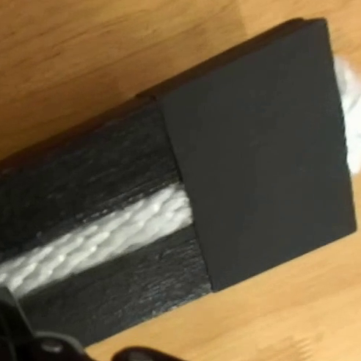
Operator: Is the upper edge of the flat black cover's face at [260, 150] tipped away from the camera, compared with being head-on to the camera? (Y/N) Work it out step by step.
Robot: Normal (right, down, forward): [0.51, 0.23, -0.83]
Result: N
